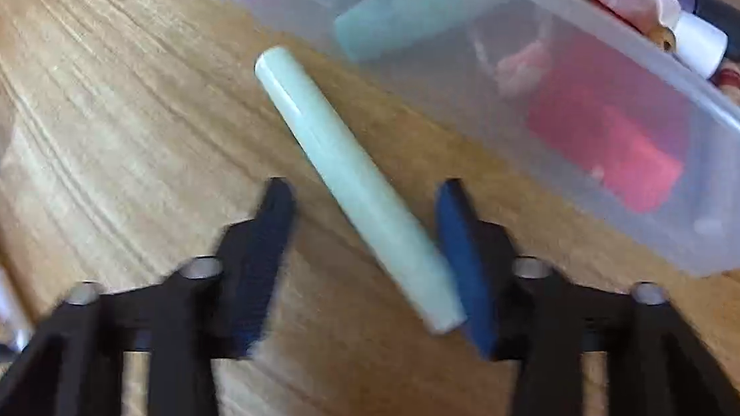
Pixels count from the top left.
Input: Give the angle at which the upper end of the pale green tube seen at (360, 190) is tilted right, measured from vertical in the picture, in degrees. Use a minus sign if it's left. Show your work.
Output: Ends: upper (267, 50); lower (458, 325)
Result: -35
